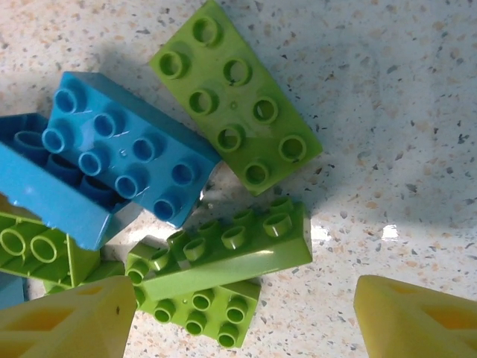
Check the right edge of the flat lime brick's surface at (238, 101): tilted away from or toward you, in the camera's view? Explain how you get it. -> Normal (right, down, forward): (-0.20, 0.29, -0.94)
Result: Toward.
